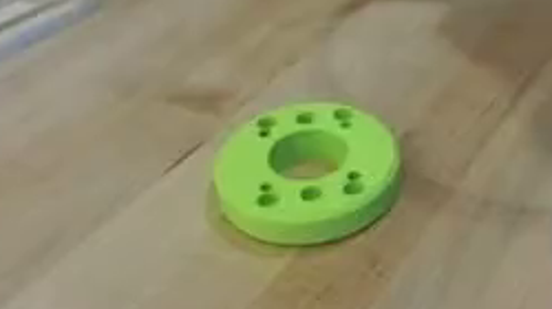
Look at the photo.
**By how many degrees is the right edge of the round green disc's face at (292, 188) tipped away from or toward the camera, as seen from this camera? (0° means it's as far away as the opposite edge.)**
10 degrees toward

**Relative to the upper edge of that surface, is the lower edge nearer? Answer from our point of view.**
yep

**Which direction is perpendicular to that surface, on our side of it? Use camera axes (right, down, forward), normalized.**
x=-0.13, y=-0.74, z=-0.66

